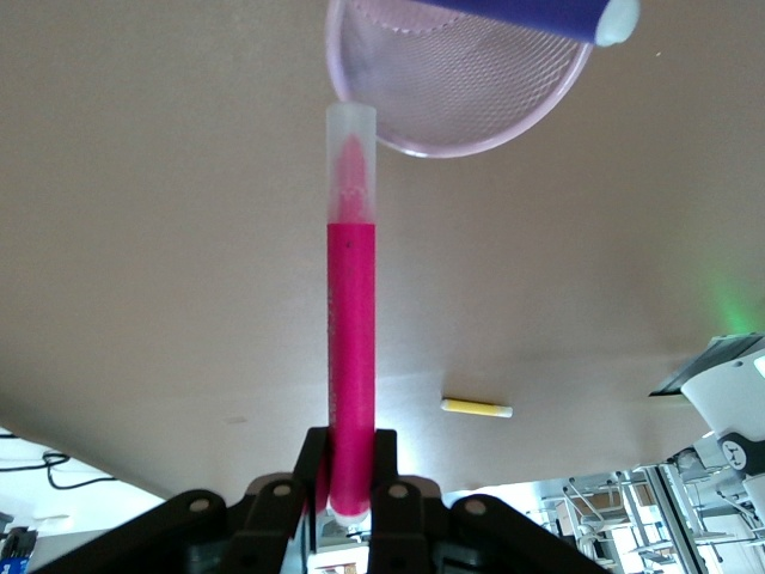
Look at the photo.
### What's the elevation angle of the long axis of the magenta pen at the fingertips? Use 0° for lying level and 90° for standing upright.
52 degrees

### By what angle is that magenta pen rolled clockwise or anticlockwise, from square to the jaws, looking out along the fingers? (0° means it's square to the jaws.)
1 degree clockwise

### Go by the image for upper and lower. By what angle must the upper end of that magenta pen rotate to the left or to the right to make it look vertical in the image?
0 degrees

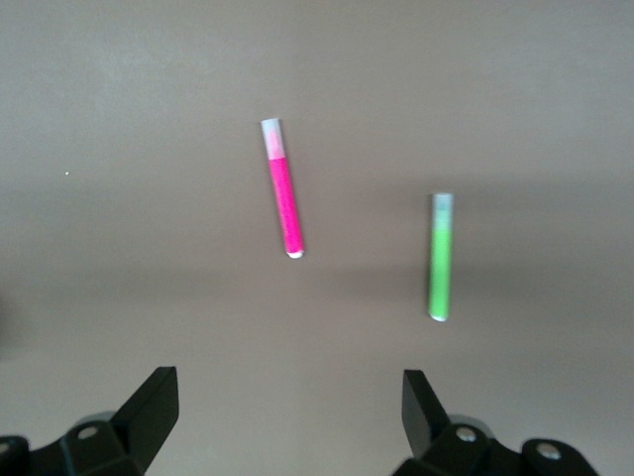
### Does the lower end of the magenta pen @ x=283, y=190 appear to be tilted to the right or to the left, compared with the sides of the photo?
right

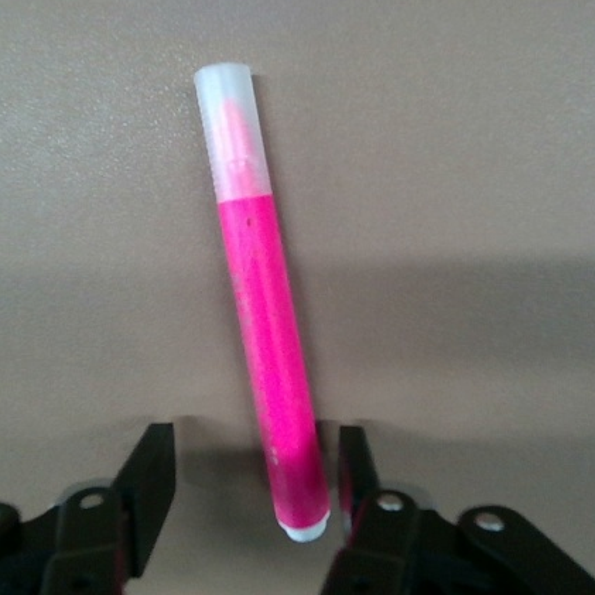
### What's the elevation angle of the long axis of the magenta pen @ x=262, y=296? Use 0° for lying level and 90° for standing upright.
2 degrees

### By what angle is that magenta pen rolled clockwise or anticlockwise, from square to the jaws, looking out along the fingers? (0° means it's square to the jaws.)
10 degrees anticlockwise

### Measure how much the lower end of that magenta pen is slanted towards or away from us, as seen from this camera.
7 degrees away

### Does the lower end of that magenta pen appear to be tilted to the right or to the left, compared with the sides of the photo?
right

